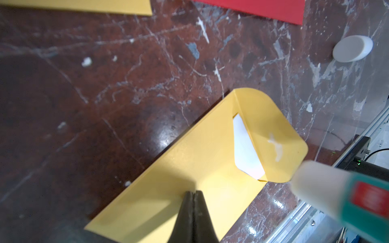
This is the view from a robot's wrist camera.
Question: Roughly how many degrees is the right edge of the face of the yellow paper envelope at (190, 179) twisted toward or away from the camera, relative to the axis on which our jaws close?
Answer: away by 27 deg

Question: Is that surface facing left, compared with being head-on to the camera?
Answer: no

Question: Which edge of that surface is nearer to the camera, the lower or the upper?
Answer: upper

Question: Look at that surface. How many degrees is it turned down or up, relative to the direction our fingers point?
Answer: up by 11 deg

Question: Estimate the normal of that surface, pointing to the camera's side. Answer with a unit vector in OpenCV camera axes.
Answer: [0.47, 0.25, -0.85]

